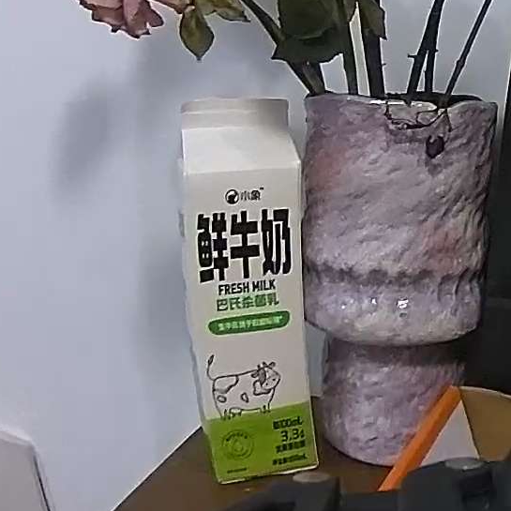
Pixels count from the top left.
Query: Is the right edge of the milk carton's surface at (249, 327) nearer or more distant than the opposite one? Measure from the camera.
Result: More distant
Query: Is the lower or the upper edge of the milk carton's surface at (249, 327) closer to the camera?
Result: The upper edge
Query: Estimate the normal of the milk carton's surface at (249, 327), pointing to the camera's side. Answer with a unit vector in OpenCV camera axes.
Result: (0.15, 0.23, -0.96)
